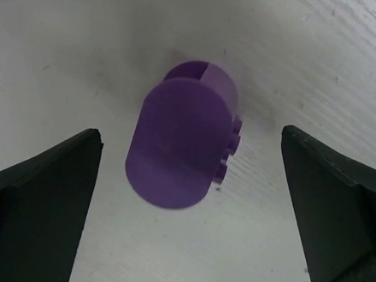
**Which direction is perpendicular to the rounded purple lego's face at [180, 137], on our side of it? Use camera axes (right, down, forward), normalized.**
(-0.16, 0.43, -0.89)

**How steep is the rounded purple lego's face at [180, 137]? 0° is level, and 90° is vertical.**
2°.

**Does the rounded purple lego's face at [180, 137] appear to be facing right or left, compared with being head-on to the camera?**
Left.

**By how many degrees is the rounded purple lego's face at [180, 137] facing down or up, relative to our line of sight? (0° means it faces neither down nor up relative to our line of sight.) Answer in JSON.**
{"direction": "down", "degrees": 25}

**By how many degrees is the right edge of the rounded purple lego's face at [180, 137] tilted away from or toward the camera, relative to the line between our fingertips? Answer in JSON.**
{"direction": "toward", "degrees": 7}

